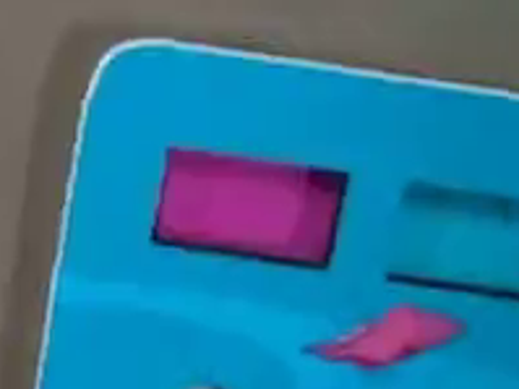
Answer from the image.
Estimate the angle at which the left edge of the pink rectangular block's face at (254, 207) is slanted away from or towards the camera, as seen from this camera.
12 degrees towards.

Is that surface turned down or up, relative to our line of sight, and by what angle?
15 degrees down.

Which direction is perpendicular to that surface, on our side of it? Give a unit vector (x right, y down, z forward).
(0.20, 0.25, -0.95)

